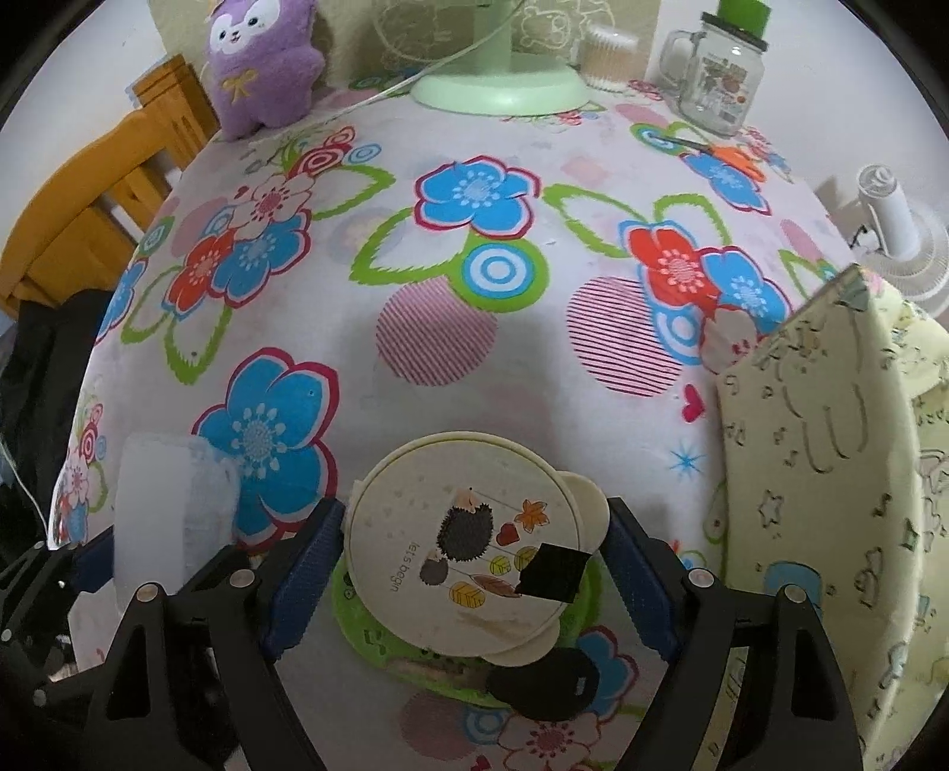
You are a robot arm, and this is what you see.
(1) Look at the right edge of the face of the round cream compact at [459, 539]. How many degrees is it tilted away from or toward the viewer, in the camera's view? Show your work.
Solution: Normal (right, down, forward): (-0.05, -0.20, -0.98)
Result: toward the viewer by 5 degrees
